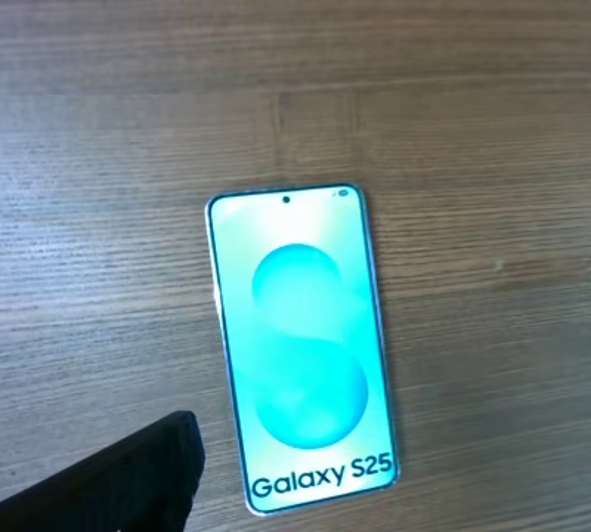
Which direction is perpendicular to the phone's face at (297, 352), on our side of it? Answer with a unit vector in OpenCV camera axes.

(-0.08, -0.02, -1.00)

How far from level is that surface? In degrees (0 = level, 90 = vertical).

2°

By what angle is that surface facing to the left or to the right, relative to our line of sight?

To the left by 4°

